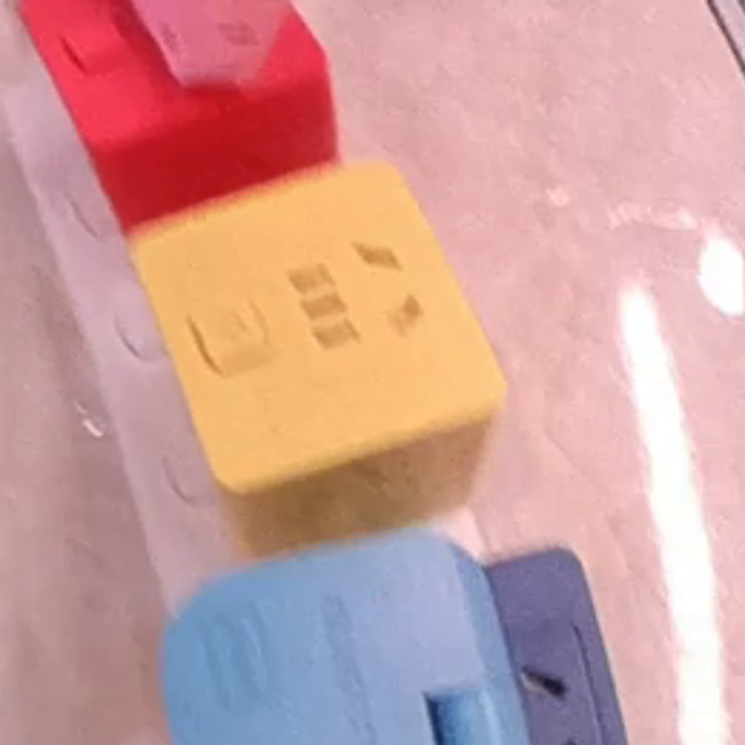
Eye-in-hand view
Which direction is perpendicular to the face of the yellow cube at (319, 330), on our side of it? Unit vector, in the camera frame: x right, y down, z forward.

x=-0.03, y=-0.42, z=-0.91

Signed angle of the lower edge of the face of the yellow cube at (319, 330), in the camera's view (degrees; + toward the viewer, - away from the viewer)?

27

